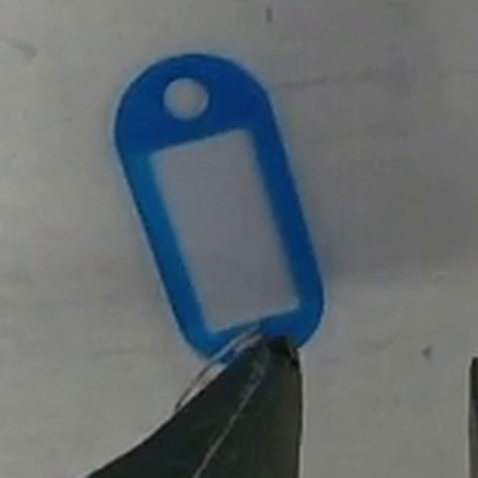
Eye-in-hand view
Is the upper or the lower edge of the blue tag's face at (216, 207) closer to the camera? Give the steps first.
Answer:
Normal (right, down, forward): [0.04, 0.42, -0.91]
Result: Upper.
